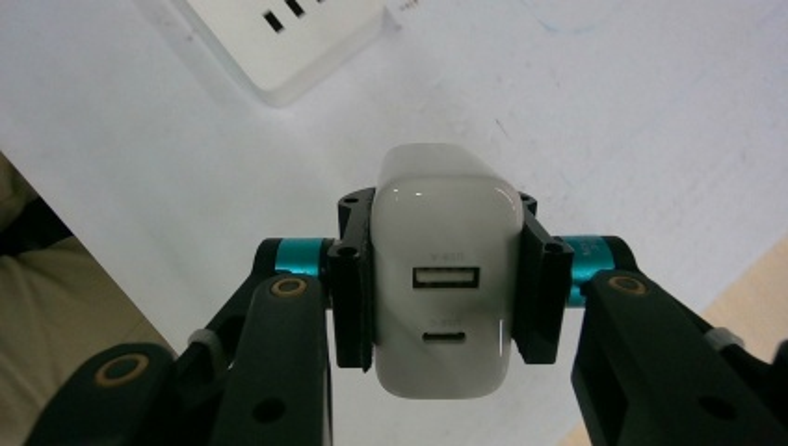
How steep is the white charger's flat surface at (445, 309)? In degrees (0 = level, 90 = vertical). 17 degrees.
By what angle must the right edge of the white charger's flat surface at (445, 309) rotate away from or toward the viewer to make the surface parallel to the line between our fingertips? 0 degrees.
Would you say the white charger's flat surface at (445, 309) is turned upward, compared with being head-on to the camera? No.
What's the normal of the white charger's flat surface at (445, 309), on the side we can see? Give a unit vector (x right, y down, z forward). x=0.01, y=0.27, z=-0.96
